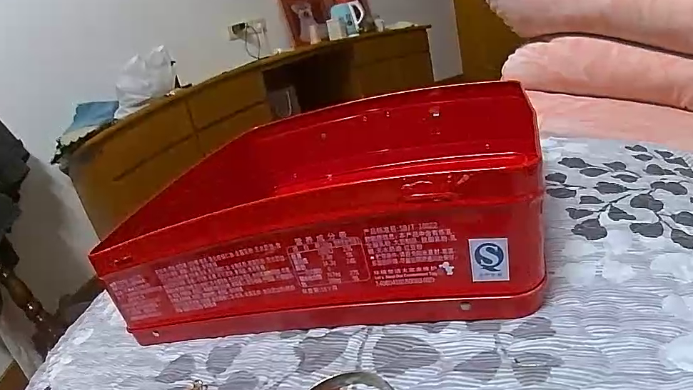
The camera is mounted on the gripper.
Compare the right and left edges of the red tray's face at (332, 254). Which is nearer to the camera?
right
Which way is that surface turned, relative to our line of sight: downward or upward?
down
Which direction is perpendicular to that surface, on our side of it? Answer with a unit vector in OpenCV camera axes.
[-0.29, 0.39, -0.88]
